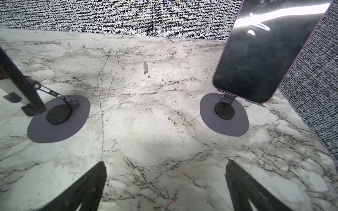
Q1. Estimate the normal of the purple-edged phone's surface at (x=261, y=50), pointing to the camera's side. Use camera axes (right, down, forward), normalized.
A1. (-0.40, 0.30, -0.87)

